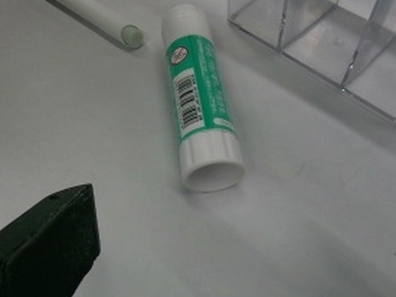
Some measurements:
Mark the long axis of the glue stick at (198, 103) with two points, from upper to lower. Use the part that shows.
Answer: (177, 5) and (216, 190)
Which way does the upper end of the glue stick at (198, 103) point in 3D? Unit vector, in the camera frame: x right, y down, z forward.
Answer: (-0.16, -0.83, 0.53)
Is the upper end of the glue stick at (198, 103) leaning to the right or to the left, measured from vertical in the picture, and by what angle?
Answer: 12 degrees to the left
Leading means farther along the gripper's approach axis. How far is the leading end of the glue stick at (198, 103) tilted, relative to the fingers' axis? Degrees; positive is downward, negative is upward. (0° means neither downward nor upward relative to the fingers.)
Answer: -44
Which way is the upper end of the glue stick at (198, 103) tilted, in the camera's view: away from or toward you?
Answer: Away from me
